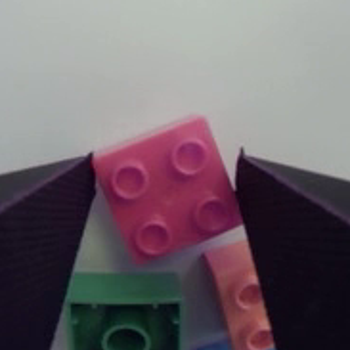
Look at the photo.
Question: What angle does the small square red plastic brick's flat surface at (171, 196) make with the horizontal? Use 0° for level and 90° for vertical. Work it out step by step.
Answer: Normal (right, down, forward): (0.07, 0.21, -0.98)
Up: (0.10, 0.18, -0.98)
Result: 2 degrees

